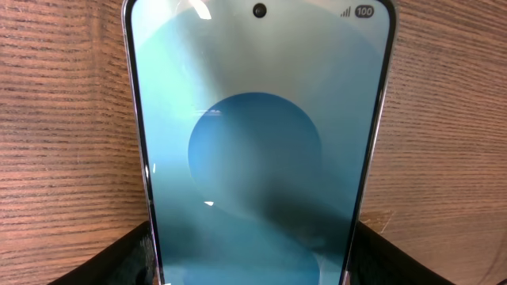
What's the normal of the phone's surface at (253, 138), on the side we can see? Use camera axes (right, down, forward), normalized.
x=0.04, y=0.33, z=-0.94
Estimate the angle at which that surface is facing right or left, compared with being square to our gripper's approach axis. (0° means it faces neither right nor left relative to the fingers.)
2 degrees right
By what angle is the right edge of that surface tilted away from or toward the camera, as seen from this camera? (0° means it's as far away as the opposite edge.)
2 degrees away from the camera
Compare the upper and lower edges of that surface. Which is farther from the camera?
the lower edge
